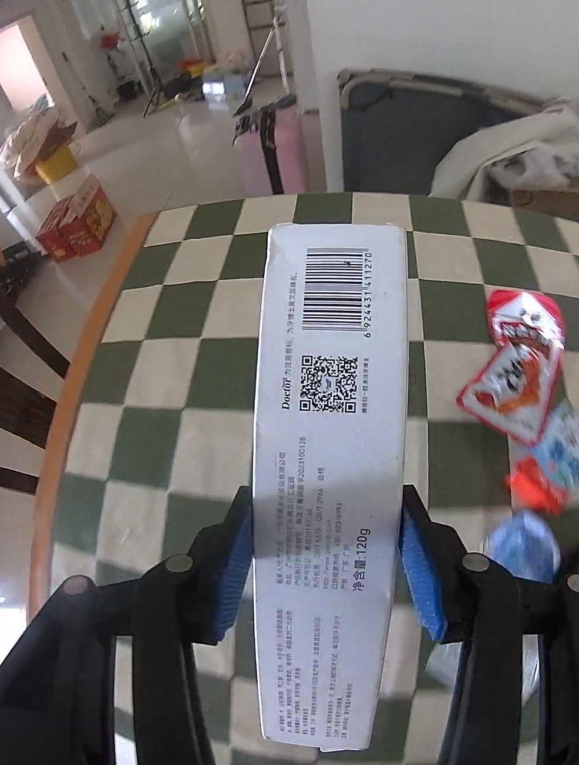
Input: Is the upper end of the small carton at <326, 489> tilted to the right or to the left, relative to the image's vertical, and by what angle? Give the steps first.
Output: Ends: upper <334, 222>; lower <317, 750>
Result: 2 degrees to the right
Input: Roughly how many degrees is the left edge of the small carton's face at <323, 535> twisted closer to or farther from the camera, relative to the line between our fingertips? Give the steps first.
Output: Normal (right, down, forward): (-0.18, -0.15, -0.97)
Line between the fingertips: (1.00, 0.00, -0.09)
Result: 5 degrees farther from the camera
